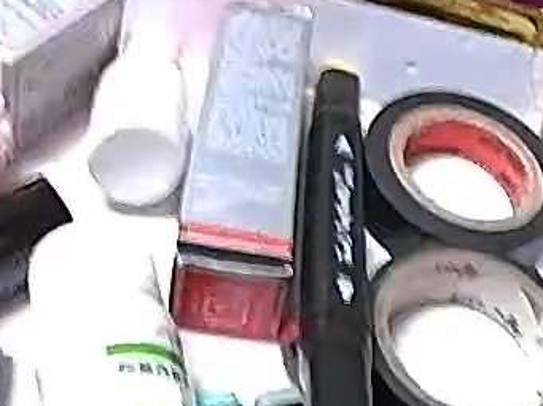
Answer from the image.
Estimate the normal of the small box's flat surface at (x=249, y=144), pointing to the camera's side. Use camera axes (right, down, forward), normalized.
(0.17, -0.66, -0.73)
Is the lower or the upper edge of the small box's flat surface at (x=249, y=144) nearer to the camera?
The lower edge.
